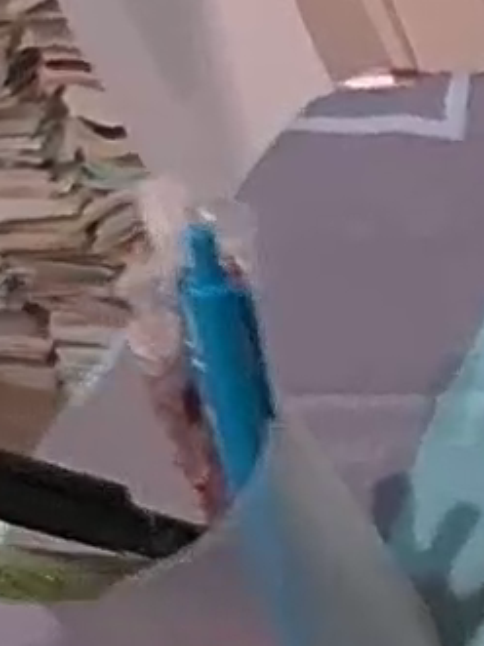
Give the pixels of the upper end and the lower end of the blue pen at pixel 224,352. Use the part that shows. 196,219 and 257,484
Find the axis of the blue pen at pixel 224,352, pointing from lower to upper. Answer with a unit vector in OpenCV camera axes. (-0.20, -0.91, -0.36)
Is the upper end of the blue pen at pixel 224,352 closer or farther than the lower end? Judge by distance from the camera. closer
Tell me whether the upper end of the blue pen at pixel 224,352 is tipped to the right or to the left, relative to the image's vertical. left
